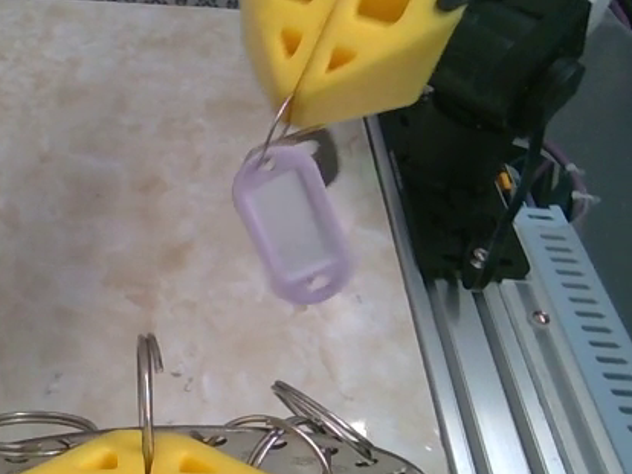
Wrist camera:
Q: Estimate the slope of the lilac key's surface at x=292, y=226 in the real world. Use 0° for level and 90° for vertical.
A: 61 deg
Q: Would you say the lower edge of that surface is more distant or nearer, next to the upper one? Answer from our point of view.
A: more distant
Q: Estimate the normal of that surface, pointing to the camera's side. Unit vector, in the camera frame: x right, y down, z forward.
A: [0.17, 0.33, -0.93]
